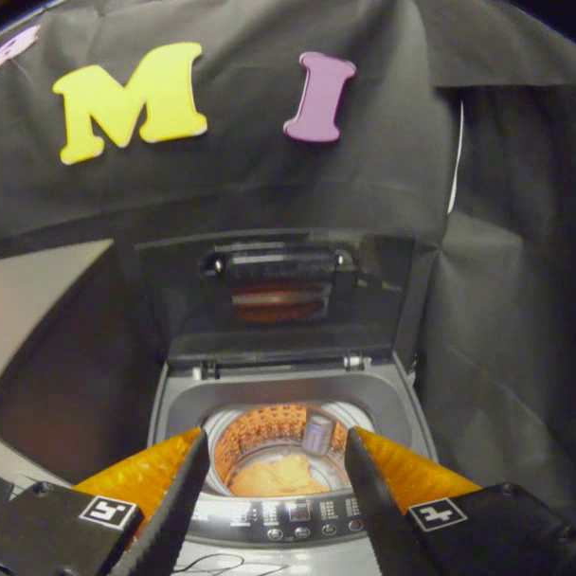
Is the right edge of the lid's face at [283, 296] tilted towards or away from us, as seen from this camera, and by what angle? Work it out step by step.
Normal (right, down, forward): [0.05, 0.47, -0.88]
Result: 3 deg away
